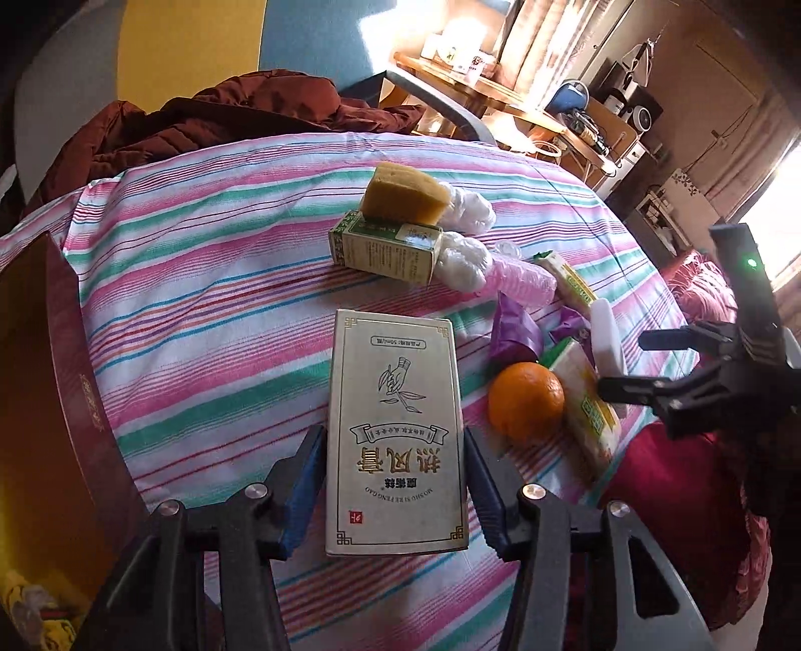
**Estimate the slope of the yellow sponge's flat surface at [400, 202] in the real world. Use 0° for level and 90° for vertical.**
71 degrees

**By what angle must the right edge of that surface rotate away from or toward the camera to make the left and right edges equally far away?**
turn it 9 degrees away from the camera

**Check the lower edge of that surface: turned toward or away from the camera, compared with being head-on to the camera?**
away

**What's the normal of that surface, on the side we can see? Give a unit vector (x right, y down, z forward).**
(-0.15, 0.55, -0.82)

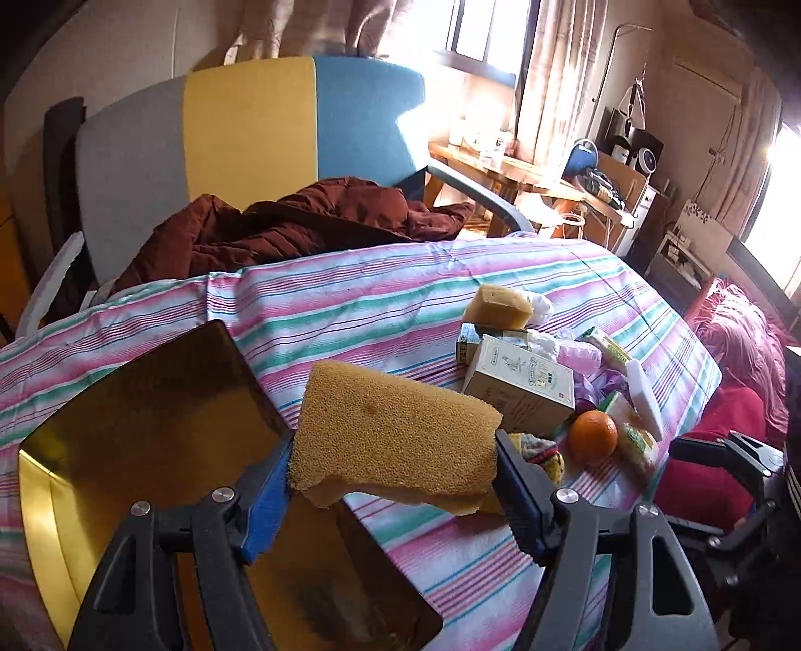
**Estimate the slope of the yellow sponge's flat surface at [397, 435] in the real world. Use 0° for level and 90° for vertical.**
11 degrees

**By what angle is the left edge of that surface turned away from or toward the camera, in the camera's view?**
3 degrees toward

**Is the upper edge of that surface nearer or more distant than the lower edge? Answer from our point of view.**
more distant

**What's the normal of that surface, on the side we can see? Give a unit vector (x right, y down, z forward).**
(0.05, -0.61, -0.79)

